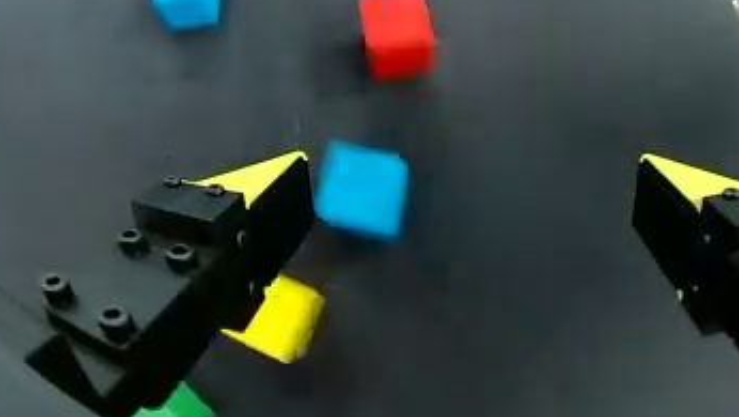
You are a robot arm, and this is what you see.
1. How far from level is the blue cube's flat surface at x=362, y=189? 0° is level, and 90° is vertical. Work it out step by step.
Normal (right, down, forward): (-0.09, -0.17, -0.98)
Up: (-0.10, -0.18, -0.98)
Result: 1°
